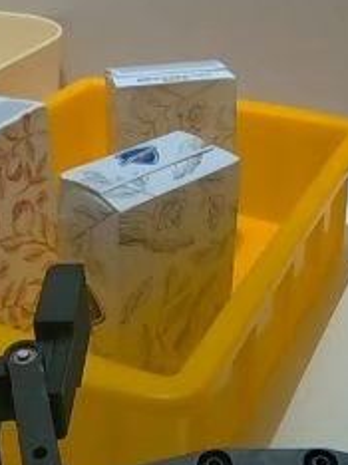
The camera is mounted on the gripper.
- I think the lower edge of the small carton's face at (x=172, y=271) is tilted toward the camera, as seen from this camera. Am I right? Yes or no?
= No.
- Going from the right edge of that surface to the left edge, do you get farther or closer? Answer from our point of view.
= Closer.
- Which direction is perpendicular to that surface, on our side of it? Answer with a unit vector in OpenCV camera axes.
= [0.68, 0.41, -0.61]
